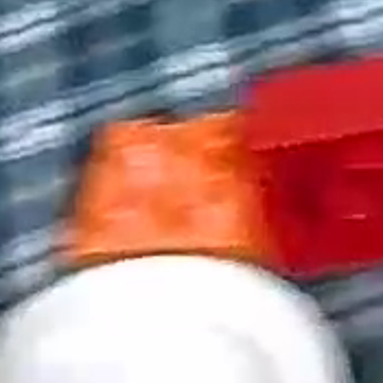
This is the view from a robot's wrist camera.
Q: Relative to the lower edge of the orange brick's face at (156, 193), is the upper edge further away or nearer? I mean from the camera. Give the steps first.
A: Normal (right, down, forward): (-0.24, -0.65, -0.72)
Result: further away
